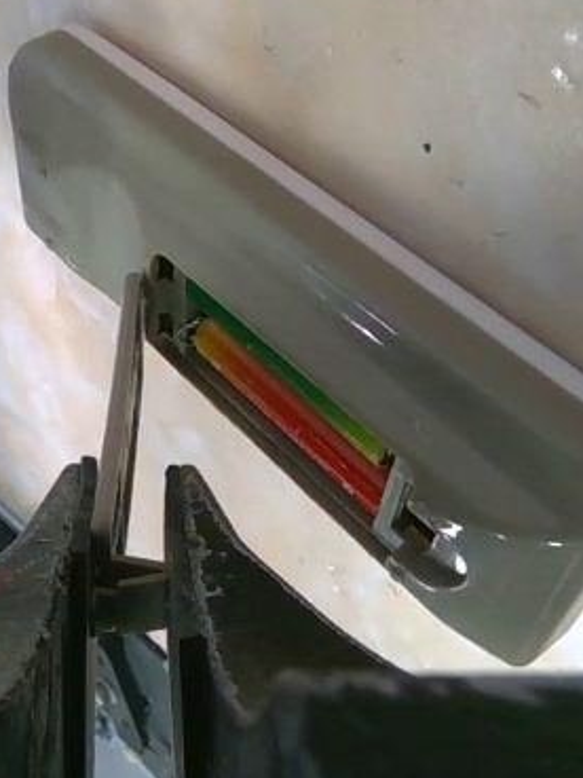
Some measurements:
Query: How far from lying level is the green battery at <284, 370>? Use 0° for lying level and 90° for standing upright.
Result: 2°
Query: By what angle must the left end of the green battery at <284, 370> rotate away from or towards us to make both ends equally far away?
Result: turn it towards us by 29°
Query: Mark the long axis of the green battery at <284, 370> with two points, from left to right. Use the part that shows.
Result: <185, 284> and <386, 458>
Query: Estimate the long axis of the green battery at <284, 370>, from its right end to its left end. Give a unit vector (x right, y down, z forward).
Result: x=-0.66, y=-0.59, z=0.47
